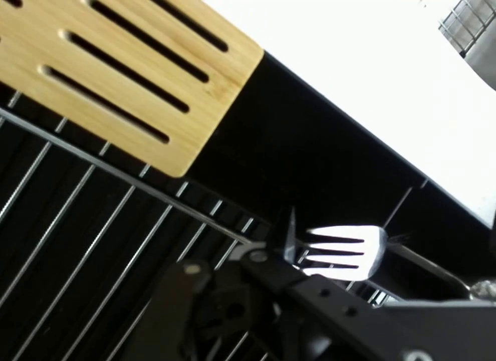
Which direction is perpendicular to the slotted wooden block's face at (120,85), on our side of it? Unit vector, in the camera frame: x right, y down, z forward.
x=0.10, y=0.22, z=-0.97

